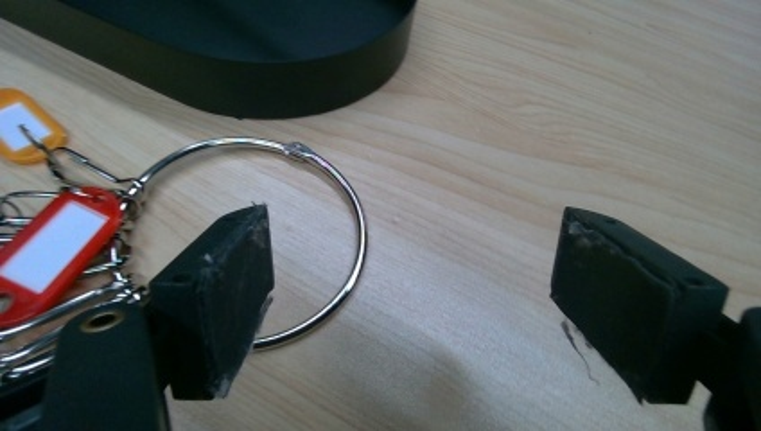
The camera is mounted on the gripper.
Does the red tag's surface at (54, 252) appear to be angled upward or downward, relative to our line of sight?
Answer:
Upward
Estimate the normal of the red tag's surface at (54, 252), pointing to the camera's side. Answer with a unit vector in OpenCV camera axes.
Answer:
x=0.19, y=-0.48, z=-0.85
